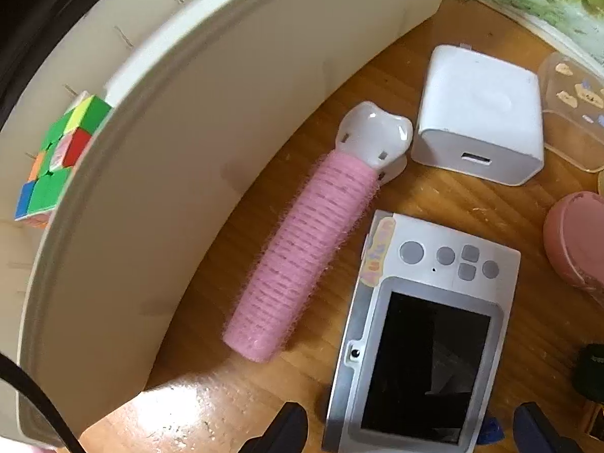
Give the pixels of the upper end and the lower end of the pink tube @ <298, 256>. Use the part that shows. <363, 162> and <243, 356>
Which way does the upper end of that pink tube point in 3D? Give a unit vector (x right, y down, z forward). (0.54, -0.84, 0.08)
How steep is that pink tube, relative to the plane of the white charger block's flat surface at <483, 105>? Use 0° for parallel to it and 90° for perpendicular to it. 0°.
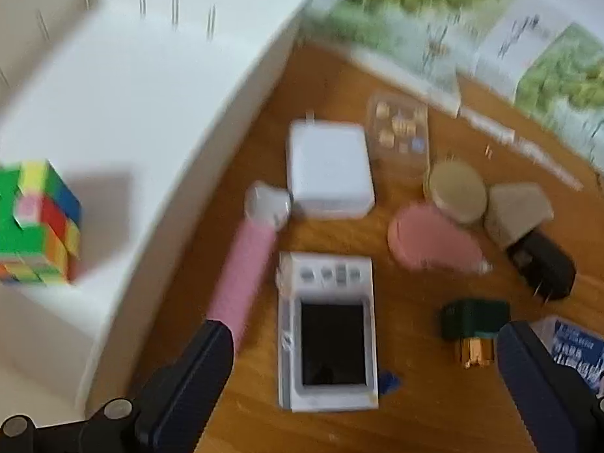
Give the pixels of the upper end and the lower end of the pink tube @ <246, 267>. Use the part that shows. <277, 186> and <217, 348>
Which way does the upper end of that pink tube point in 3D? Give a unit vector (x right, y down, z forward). (0.31, -0.88, 0.35)
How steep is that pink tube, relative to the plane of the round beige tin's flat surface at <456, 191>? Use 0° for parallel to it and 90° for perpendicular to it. 3°.
